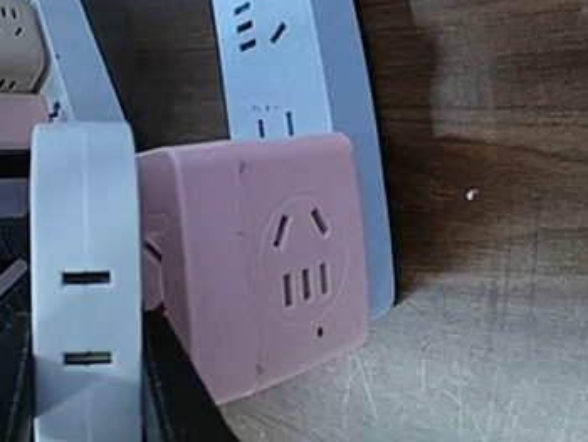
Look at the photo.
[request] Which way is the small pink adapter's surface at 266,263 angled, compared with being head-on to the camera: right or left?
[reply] Right
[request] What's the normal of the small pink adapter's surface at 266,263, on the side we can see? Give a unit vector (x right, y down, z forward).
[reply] (0.74, -0.04, -0.67)
